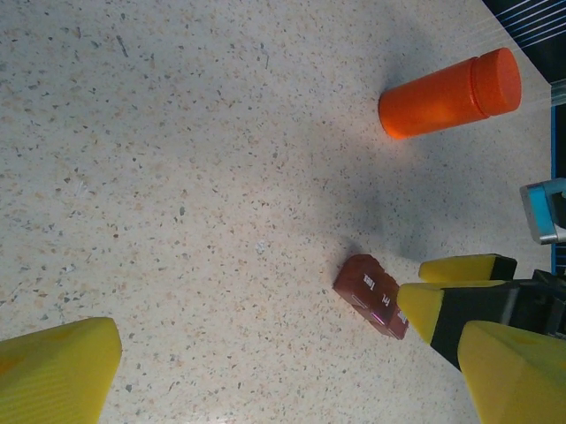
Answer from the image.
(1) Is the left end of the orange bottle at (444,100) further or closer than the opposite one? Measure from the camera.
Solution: further
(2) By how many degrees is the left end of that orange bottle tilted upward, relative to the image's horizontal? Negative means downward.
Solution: -18
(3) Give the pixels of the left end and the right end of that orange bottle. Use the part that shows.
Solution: (380,121) and (519,75)
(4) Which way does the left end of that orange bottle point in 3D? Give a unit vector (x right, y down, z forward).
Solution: x=-0.60, y=0.07, z=0.80
